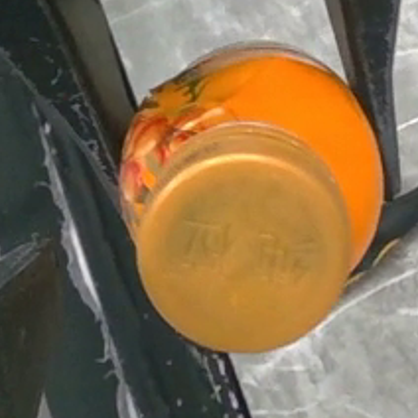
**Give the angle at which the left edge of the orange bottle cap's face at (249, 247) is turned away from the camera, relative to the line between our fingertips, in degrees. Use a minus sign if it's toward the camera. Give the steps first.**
Normal (right, down, forward): x=-0.09, y=0.26, z=-0.96
Line between the fingertips: x=1.00, y=0.00, z=-0.07
Result: 1

